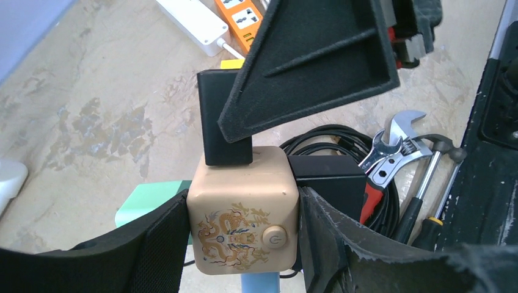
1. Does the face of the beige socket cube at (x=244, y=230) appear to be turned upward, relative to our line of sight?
nope
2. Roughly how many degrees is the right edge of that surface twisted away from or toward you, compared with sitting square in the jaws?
away by 4 degrees
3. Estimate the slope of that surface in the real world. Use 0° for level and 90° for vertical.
41 degrees
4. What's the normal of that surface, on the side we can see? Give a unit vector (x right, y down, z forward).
[0.07, 0.32, -0.94]
